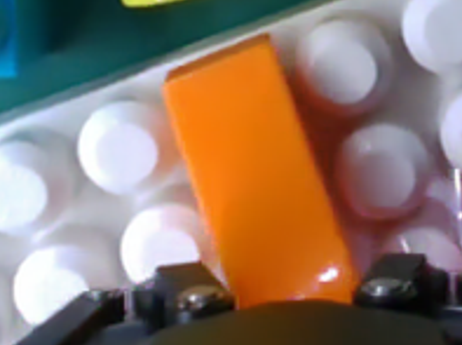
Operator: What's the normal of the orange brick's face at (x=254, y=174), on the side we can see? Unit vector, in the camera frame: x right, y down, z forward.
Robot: (-0.13, 0.14, -0.98)
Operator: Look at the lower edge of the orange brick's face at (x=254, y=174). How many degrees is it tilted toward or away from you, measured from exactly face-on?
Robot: Away by 8 degrees.
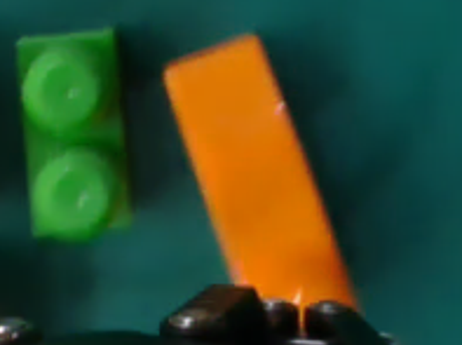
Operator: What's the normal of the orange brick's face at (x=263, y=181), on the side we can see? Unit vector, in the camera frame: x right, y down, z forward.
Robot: (0.00, -0.06, -1.00)
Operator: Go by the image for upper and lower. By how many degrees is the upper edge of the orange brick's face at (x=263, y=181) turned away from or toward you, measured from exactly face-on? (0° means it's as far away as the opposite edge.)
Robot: Away by 3 degrees.
